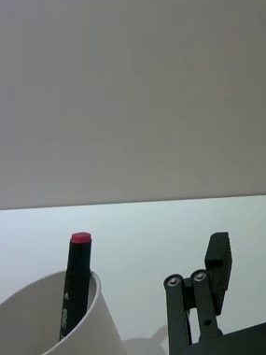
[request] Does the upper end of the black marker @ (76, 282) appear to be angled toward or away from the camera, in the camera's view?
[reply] Toward.
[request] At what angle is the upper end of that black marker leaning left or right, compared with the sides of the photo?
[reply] Right by 7 deg.
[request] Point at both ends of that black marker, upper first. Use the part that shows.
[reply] (82, 232) and (70, 337)
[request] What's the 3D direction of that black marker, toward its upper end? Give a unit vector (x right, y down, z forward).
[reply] x=0.09, y=-0.97, z=-0.22
